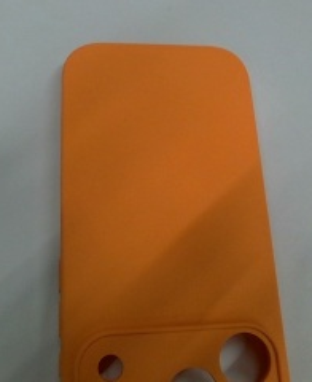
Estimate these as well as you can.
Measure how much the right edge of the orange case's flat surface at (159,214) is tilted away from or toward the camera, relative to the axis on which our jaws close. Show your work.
Normal (right, down, forward): (0.17, -0.24, -0.96)
Line between the fingertips: (1.00, 0.00, 0.07)
Result: 6° away
